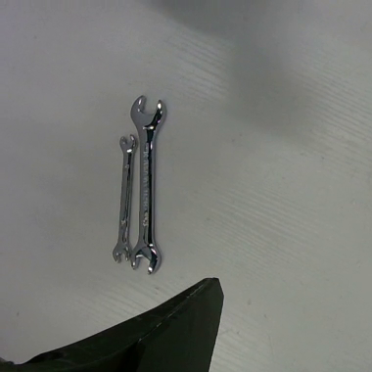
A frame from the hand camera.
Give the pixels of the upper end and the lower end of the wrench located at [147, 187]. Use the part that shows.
[147, 97] and [147, 273]
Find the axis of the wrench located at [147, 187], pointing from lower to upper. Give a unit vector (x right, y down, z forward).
(0.02, -0.99, 0.14)
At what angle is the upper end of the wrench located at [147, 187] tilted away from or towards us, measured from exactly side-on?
8 deg away
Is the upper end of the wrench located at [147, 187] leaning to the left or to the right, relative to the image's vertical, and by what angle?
0 deg
